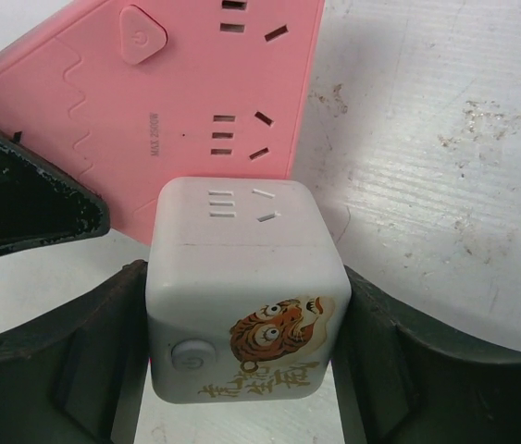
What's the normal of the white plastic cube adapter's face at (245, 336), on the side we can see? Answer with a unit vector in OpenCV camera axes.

(0.11, 0.51, -0.86)

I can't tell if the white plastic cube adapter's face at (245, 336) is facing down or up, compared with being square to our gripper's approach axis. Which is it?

Up

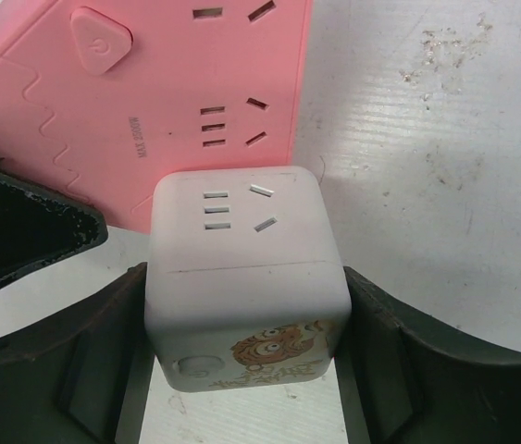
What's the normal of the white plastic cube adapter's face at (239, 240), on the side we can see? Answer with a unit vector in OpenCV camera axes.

(0.02, -0.66, -0.76)

